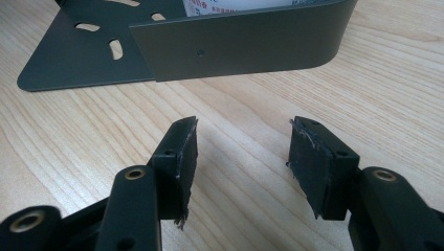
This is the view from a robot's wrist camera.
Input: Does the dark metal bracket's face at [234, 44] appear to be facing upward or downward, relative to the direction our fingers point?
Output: Down
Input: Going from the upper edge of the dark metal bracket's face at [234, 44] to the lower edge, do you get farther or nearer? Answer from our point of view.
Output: Farther
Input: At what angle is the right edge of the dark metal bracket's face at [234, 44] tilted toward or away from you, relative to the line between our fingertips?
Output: Away by 1°
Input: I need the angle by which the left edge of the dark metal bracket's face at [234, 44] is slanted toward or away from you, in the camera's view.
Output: Toward by 4°
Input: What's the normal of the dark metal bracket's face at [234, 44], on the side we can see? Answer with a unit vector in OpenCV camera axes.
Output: (0.02, 0.86, -0.51)
